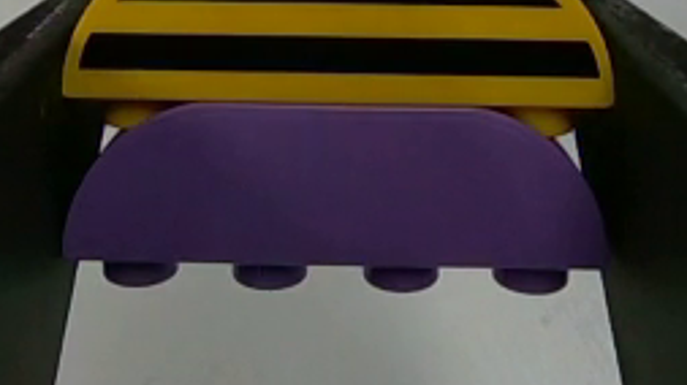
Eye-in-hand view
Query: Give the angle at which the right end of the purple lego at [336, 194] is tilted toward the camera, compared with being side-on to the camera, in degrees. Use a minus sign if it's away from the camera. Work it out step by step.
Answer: Ends: right [604, 199]; left [69, 188]
Axis, left to right (right, down, forward): (1.00, 0.02, -0.02)
Result: 2
